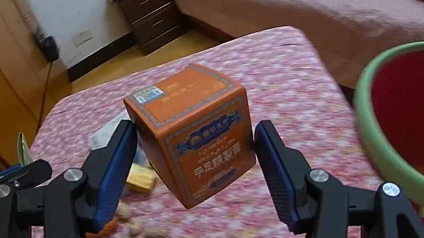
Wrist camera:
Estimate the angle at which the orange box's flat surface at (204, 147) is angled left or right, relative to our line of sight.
Right by 32°

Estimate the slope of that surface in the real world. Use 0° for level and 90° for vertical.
83°

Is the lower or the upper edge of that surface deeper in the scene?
Lower

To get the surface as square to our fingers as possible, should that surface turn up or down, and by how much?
Turn it down by 4°

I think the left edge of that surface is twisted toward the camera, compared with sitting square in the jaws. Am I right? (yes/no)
Yes

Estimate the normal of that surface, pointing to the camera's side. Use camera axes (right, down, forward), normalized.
x=0.50, y=0.35, z=-0.79

